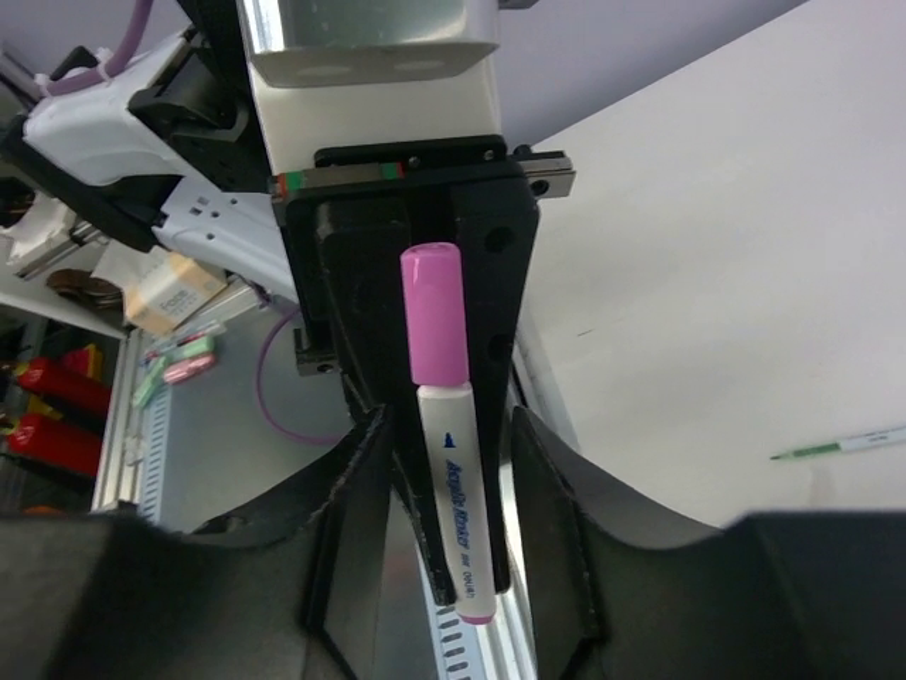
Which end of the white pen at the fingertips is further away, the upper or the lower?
lower

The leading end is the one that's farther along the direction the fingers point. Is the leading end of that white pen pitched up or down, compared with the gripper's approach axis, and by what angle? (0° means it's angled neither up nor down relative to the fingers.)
up by 69 degrees

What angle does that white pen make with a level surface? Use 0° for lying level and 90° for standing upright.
55 degrees

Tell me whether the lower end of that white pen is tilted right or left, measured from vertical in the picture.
right

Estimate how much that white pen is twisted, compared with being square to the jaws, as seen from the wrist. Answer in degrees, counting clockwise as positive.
-6

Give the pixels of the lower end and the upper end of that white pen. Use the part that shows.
(478,625) and (424,244)

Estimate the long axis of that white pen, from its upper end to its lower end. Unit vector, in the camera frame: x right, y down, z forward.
[0.11, 0.87, 0.48]

